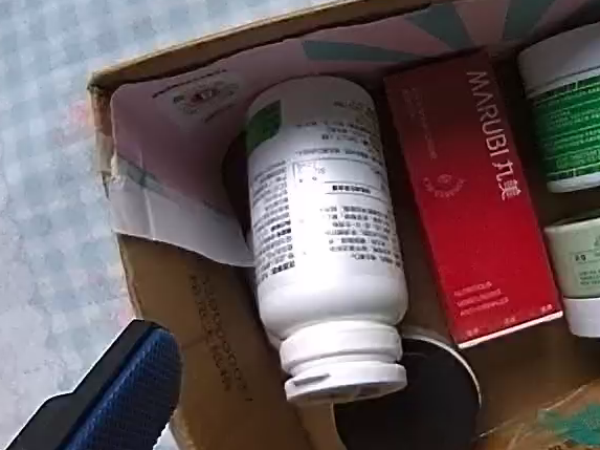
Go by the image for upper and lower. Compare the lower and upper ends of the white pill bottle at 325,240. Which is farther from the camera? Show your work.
Ends: upper 311,76; lower 346,403
Axis, lower to upper (right, down, forward): (-0.08, -0.94, 0.33)
Result: Upper
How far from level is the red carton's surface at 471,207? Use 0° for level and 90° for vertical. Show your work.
Normal (right, down, forward): (-0.14, 0.02, -0.99)
Up: (-0.13, 0.02, -0.99)
Result: 0°
